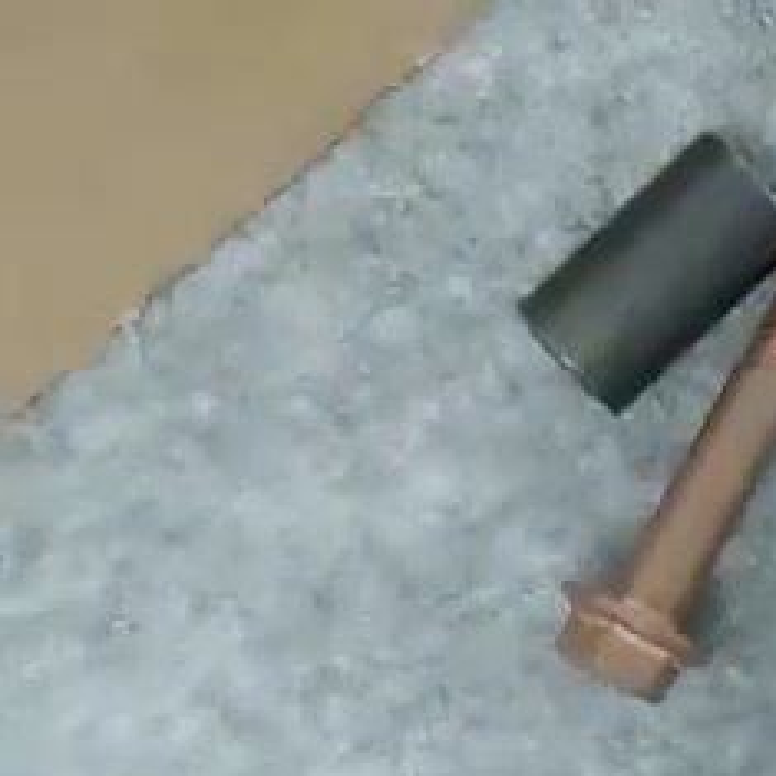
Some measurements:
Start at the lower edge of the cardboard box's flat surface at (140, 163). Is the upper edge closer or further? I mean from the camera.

closer

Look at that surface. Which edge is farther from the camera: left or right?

the right edge

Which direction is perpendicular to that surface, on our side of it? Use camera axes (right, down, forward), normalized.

[0.58, 0.70, -0.42]

